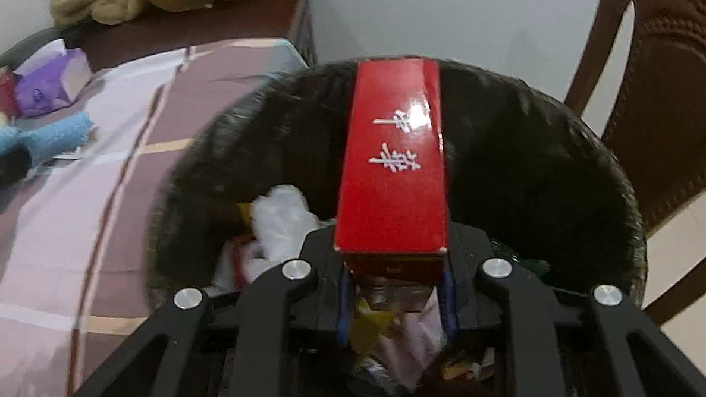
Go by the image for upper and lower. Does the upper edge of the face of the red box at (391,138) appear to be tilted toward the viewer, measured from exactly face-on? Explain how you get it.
Normal (right, down, forward): x=-0.15, y=-0.40, z=-0.91
Result: No
